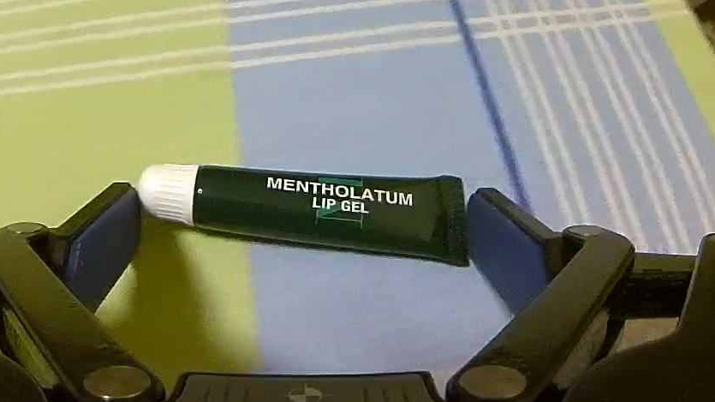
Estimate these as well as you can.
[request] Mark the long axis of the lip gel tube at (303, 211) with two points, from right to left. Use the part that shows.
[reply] (471, 223) and (134, 191)
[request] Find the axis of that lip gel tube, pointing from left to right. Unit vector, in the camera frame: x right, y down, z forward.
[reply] x=0.98, y=0.09, z=0.17
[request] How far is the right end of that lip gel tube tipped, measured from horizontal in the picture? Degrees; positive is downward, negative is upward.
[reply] 5
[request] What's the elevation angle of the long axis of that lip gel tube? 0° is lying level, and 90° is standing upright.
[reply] 7°
